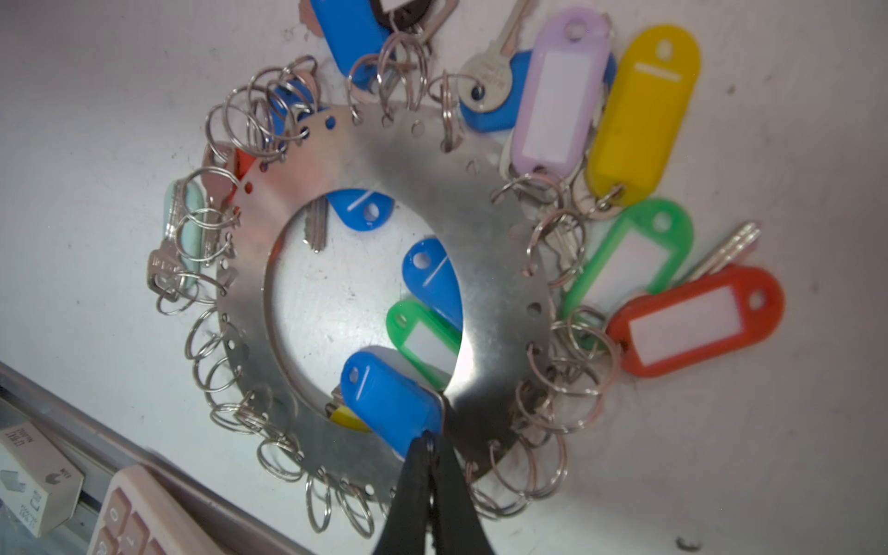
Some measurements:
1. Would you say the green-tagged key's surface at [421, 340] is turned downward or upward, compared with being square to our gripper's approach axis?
up
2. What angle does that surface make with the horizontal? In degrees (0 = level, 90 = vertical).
5°
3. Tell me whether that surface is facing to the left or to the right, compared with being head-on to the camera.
left
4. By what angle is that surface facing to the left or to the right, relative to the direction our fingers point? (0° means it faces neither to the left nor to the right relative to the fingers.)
20° left
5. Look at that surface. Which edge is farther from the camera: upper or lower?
lower
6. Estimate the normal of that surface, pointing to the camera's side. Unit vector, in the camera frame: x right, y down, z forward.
(-0.26, 0.15, -0.95)
